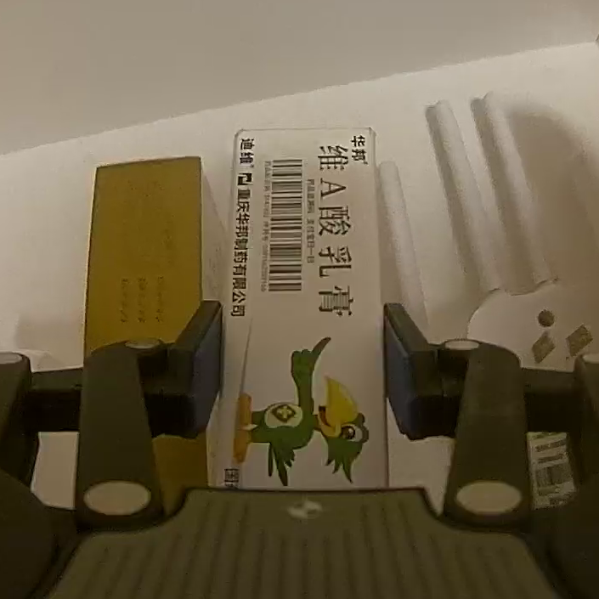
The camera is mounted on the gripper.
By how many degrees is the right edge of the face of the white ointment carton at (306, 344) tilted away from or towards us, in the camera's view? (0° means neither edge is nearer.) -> 2 deg towards
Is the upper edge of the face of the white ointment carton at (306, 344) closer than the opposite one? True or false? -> False
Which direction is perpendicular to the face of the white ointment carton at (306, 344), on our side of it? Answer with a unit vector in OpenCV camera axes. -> [-0.04, -0.36, -0.93]
